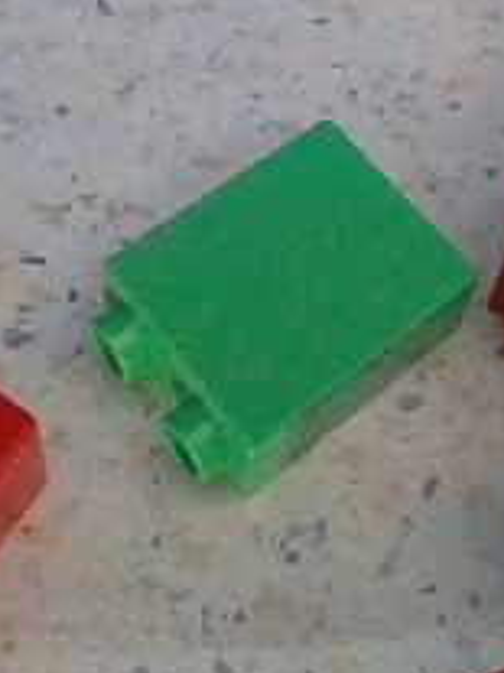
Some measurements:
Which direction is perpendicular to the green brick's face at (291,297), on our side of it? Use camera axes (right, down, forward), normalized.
(0.04, -0.40, -0.91)
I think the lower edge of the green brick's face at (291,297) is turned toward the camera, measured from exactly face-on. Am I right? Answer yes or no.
yes
